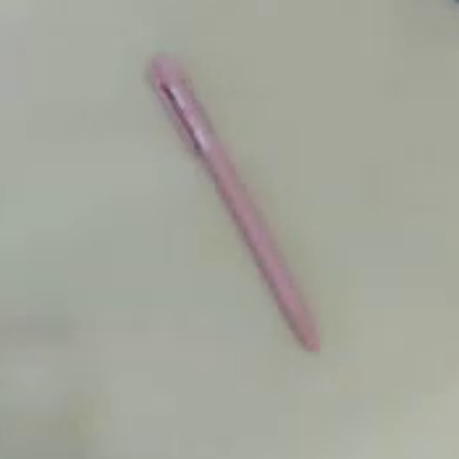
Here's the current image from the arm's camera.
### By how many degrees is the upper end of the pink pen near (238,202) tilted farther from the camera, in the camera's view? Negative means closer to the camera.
4

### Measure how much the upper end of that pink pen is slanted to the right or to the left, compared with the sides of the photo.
to the left by 29°

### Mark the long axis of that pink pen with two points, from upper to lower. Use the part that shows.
(155,57) and (315,350)

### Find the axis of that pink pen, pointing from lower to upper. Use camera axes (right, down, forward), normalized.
(-0.48, -0.88, 0.06)

